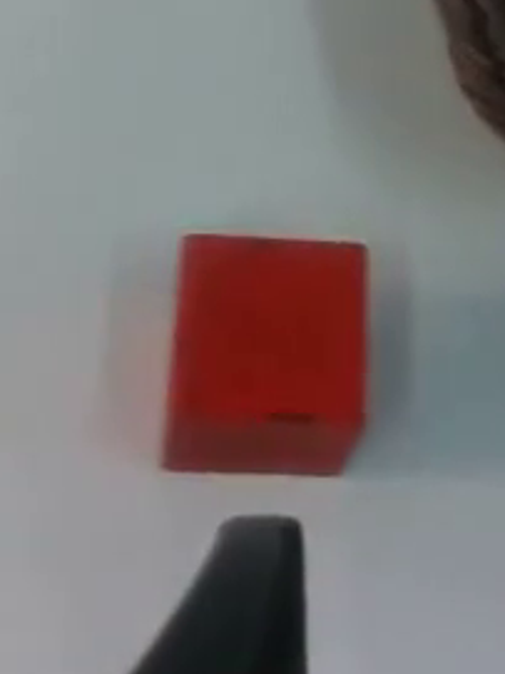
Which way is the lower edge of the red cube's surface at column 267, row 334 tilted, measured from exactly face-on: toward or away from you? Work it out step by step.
Normal (right, down, forward): x=0.05, y=-0.38, z=-0.92
Result: toward
